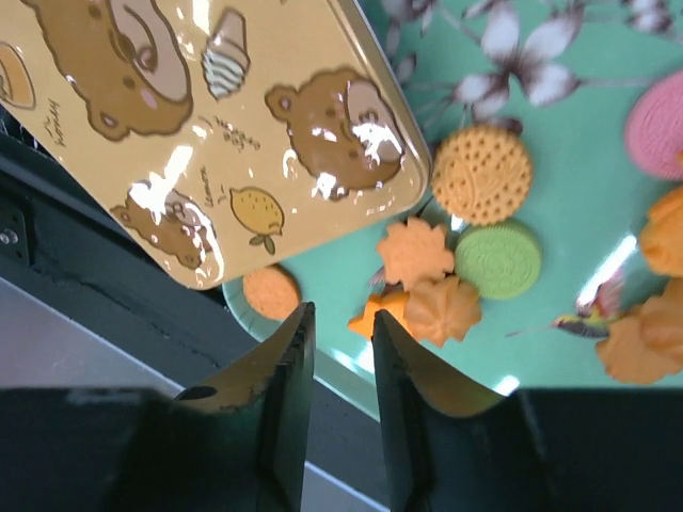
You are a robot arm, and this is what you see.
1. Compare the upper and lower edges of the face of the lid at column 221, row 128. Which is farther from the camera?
Lower
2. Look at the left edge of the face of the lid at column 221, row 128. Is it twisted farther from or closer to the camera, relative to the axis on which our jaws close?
Farther
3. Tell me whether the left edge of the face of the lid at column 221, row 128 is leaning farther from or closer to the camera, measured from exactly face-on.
Farther
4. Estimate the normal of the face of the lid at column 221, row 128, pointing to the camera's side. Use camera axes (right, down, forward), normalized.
[-0.22, 0.62, -0.75]
